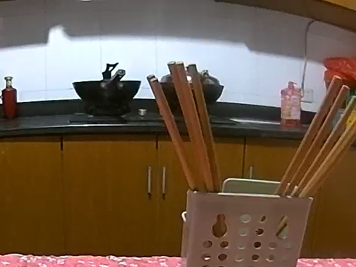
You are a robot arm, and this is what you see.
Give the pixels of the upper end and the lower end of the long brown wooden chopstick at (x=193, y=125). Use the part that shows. (x=174, y=61) and (x=209, y=190)
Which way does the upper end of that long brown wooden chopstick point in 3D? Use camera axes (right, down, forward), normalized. x=-0.25, y=-0.87, z=-0.42
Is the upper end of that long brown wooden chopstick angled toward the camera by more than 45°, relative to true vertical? no
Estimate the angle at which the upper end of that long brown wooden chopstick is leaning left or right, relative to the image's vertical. left by 15°
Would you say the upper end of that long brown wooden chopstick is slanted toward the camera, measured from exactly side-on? yes
